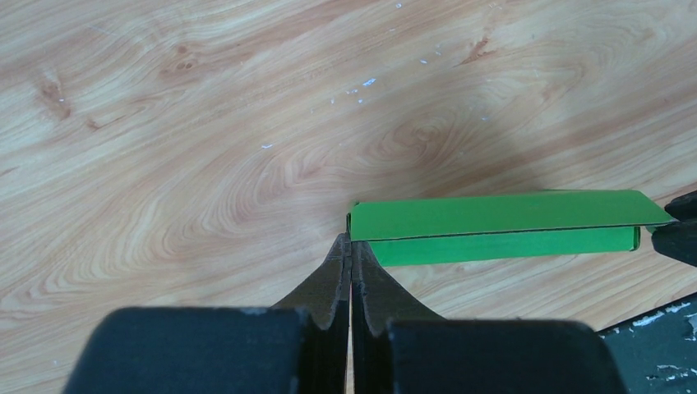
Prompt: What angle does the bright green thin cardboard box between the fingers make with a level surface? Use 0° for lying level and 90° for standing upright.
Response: 1°.

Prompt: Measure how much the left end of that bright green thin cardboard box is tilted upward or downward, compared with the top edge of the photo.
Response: 4° down.

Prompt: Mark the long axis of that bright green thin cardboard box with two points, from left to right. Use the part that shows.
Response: <350, 239> and <672, 216>

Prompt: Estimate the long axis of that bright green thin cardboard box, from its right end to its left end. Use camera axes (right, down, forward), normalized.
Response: x=-1.00, y=0.07, z=0.04

